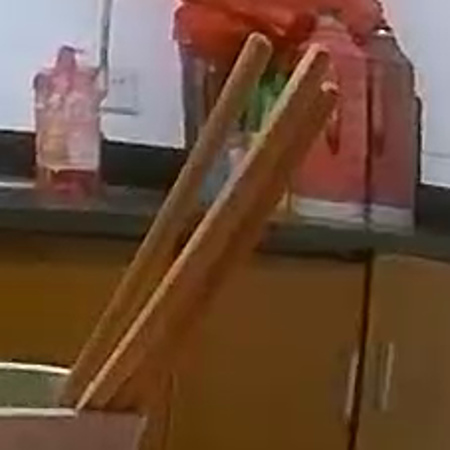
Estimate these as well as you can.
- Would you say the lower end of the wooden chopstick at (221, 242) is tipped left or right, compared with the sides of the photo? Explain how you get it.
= Ends: lower (98, 421); upper (334, 60)
Result: left
